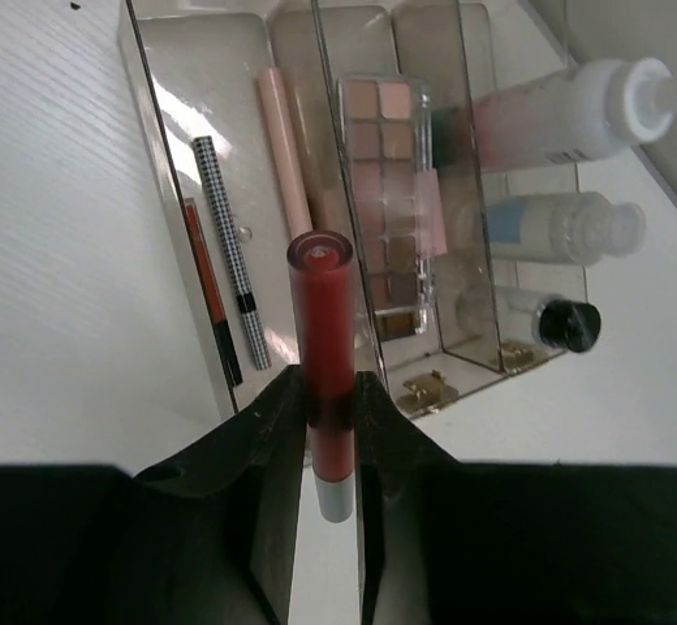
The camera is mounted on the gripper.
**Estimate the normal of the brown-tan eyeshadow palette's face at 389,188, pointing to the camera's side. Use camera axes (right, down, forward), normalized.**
[0.41, 0.18, -0.89]

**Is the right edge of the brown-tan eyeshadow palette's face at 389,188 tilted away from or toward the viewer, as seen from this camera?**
Away

